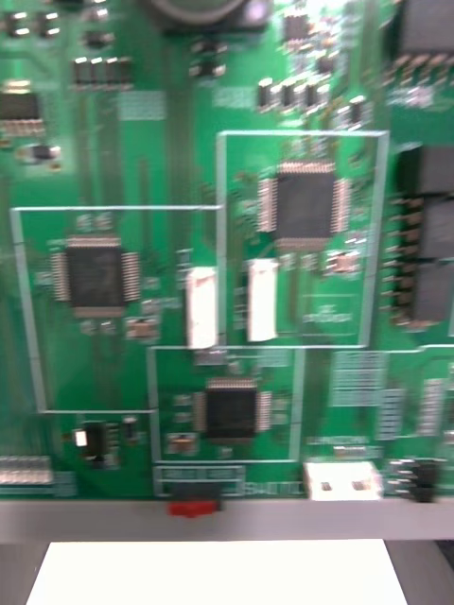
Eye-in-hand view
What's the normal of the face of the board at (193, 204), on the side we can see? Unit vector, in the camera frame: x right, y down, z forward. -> [0.02, 0.26, -0.97]
